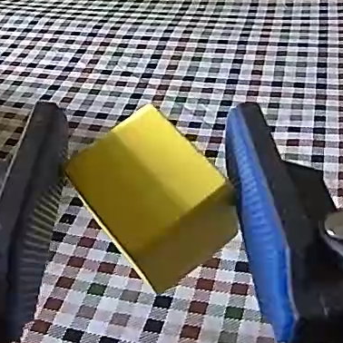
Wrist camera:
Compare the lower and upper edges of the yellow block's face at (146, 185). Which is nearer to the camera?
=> The lower edge
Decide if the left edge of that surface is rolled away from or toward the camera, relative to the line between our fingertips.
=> Away from the camera
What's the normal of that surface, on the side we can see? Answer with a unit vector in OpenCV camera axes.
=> (-0.14, -0.40, -0.90)
